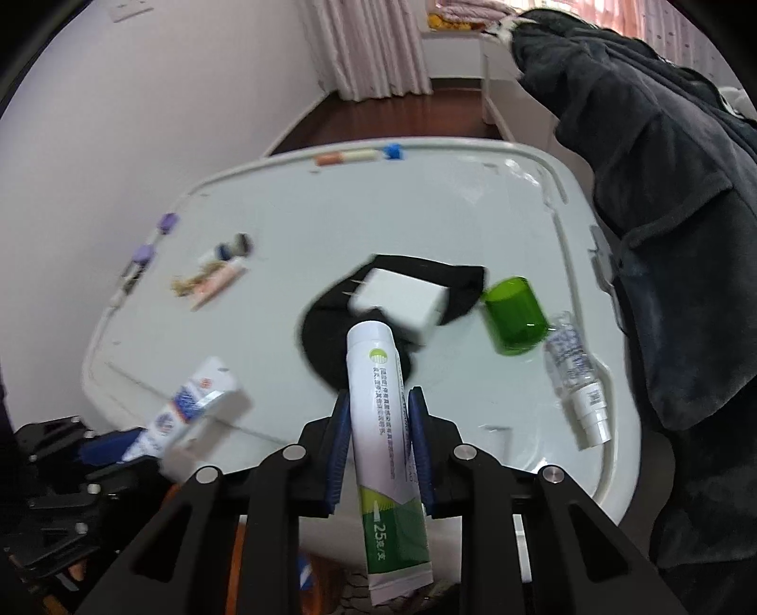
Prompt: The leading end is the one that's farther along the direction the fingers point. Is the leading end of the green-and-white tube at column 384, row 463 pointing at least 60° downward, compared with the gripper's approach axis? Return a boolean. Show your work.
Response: Ends: upper column 368, row 320; lower column 402, row 602
Axis, lower to upper (right, down, forward): [-0.10, -0.75, 0.65]
Fingers: [0.01, -0.19, 0.98]
Result: False

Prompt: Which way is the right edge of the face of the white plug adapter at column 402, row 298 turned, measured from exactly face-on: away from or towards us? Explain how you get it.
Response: Normal (right, down, forward): [-0.17, -0.64, -0.75]
Result: Towards.

